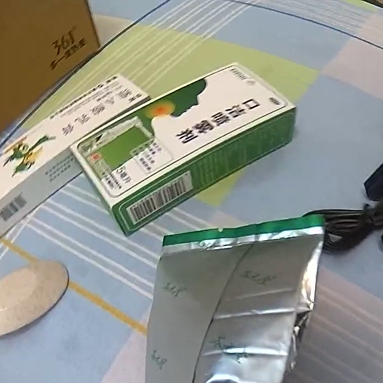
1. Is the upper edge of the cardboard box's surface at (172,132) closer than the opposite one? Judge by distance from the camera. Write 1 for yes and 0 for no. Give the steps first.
Normal (right, down, forward): (-0.11, -0.57, -0.81)
Result: 0
